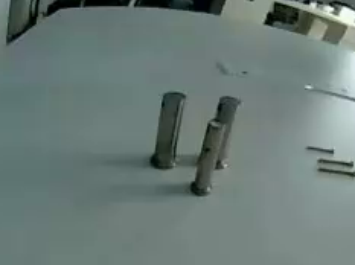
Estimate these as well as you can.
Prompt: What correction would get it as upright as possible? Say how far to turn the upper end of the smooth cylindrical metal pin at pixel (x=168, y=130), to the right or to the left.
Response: turn it left by 1 degree

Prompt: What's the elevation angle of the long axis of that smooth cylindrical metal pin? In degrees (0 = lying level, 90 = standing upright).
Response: 85 degrees

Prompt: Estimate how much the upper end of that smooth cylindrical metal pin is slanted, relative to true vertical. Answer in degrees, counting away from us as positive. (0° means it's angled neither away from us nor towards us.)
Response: 5

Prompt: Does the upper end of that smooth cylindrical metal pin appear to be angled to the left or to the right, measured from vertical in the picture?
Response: right

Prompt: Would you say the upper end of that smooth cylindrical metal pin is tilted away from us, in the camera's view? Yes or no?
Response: no

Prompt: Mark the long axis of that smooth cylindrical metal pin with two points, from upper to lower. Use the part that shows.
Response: (x=176, y=91) and (x=162, y=168)

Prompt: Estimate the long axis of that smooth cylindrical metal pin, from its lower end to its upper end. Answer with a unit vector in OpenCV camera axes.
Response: [0.14, -0.91, -0.38]

